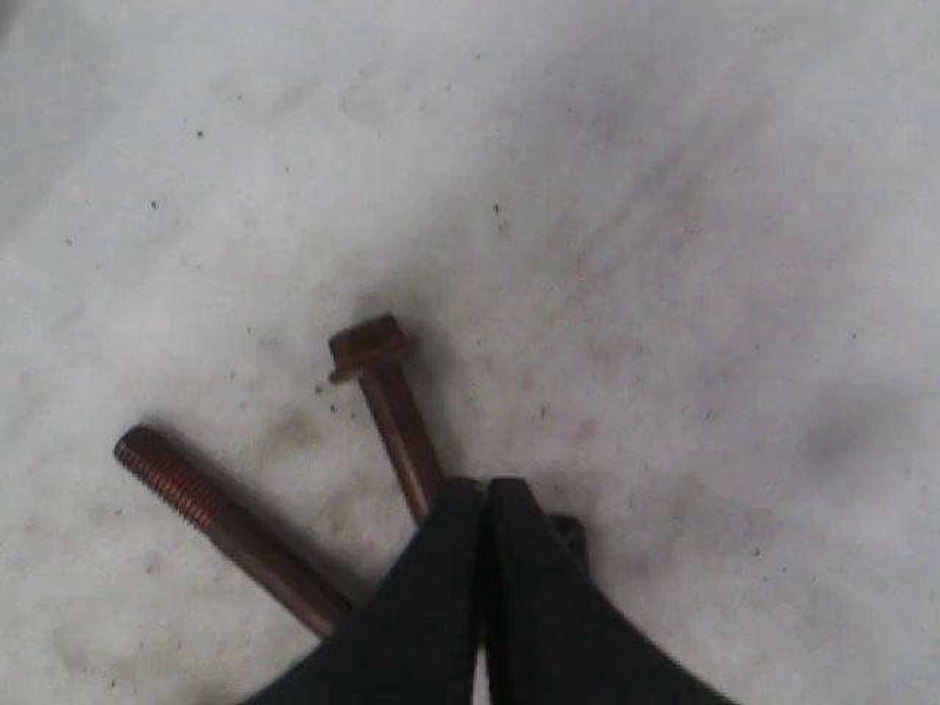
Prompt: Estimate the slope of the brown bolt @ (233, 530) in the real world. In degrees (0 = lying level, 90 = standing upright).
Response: 4 degrees.

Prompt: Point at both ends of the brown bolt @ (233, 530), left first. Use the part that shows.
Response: (123, 435) and (340, 623)

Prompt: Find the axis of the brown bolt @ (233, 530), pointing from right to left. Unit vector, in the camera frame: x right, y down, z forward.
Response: x=-0.77, y=-0.64, z=0.01

